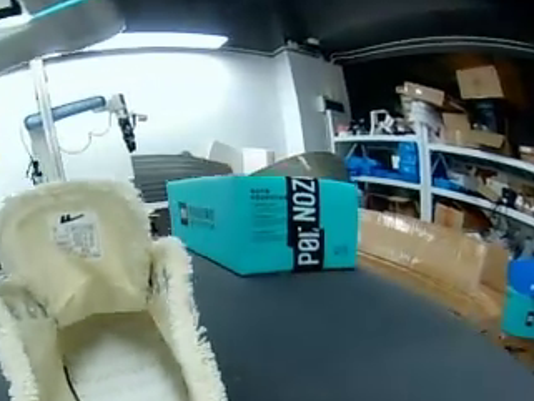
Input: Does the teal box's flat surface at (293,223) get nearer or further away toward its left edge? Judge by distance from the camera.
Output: Nearer.
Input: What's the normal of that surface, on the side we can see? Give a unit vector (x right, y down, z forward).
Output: [0.52, 0.05, -0.85]
